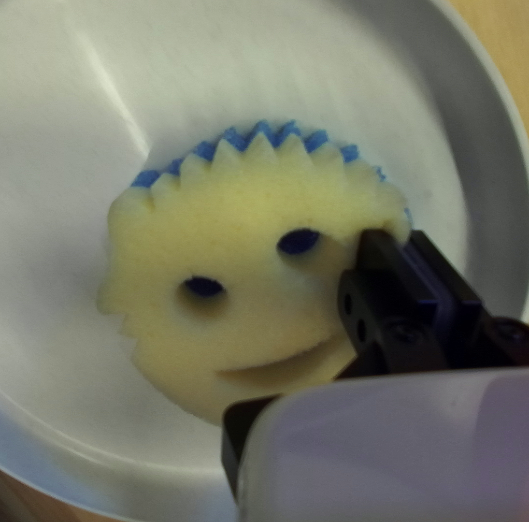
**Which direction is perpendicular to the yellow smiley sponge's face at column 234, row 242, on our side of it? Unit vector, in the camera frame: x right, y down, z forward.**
[0.02, 0.44, -0.90]

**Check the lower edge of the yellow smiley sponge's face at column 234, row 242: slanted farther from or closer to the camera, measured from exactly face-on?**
farther

